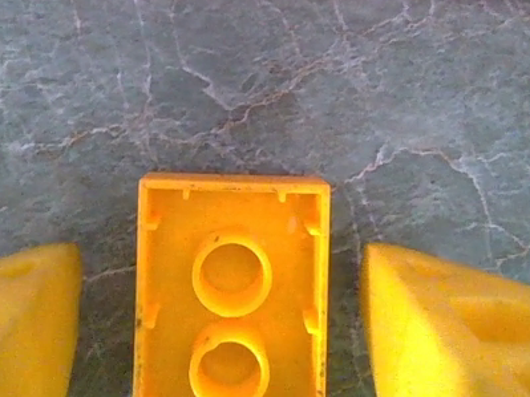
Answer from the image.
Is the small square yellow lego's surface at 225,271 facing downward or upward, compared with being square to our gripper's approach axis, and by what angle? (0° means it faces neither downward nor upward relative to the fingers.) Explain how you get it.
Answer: Normal (right, down, forward): x=0.08, y=0.21, z=-0.98
Fingers: x=-0.07, y=-0.63, z=0.77
Result: up by 27 degrees
